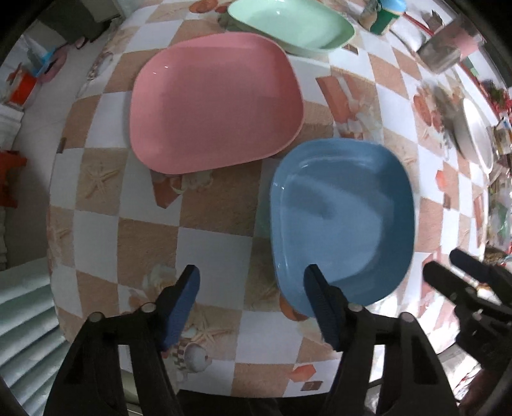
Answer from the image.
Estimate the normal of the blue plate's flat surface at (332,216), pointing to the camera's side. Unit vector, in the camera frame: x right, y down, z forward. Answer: (0.08, 0.01, -1.00)
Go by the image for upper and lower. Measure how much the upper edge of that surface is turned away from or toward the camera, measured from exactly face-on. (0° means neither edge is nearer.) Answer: 3 degrees toward the camera.
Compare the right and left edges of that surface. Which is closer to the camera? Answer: The left edge.
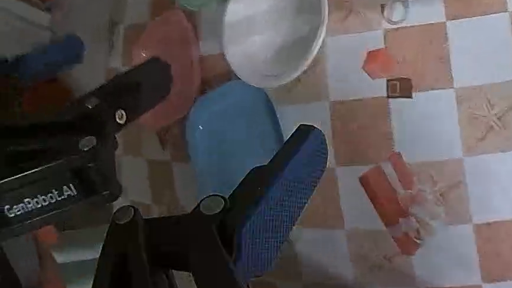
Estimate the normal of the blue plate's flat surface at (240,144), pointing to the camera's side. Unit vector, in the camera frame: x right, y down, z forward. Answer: (-0.55, 0.07, -0.83)
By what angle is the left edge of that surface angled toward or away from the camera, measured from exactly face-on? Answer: 36 degrees away from the camera.
